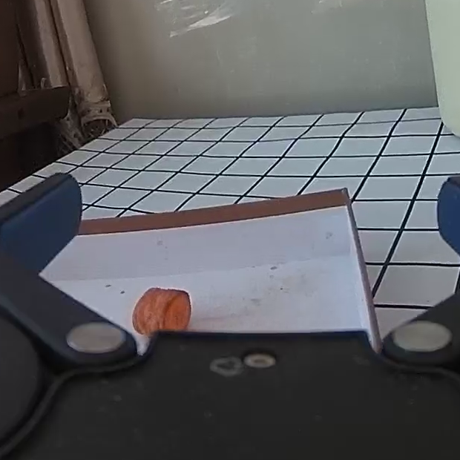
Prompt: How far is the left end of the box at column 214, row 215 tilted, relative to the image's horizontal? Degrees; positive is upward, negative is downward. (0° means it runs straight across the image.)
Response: -7

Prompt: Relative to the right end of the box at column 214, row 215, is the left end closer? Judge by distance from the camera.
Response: No

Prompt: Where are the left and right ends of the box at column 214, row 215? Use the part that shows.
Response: column 79, row 227 and column 350, row 195

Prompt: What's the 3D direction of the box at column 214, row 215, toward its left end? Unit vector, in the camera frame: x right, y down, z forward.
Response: x=-0.97, y=0.12, z=0.23

